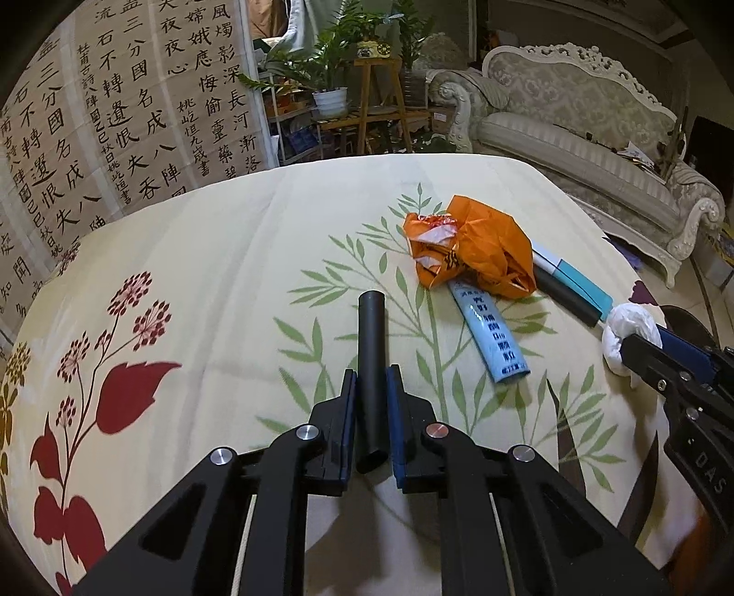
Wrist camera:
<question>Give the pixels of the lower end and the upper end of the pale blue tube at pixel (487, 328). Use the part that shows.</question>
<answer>(514, 382) and (457, 276)</answer>
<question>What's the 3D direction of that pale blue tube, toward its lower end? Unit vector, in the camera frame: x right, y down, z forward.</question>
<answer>(0.13, 0.65, -0.75)</answer>
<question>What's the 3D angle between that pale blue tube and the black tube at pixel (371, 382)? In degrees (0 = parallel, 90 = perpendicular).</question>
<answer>8°</answer>
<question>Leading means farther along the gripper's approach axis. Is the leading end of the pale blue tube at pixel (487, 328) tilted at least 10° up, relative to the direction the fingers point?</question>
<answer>yes</answer>
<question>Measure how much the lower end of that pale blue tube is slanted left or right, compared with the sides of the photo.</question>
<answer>28° right</answer>
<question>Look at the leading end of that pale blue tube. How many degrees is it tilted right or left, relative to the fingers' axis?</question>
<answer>9° left</answer>
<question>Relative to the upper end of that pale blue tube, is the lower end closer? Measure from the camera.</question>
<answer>yes</answer>
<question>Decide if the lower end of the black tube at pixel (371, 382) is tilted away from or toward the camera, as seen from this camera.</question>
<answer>toward the camera</answer>
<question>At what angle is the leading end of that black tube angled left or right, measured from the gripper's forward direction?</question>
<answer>0°</answer>
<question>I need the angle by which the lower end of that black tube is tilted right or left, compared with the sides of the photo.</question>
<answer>1° right</answer>
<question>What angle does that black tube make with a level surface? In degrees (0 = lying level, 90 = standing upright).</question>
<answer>4°</answer>
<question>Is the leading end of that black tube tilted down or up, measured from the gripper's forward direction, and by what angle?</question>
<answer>32° up</answer>
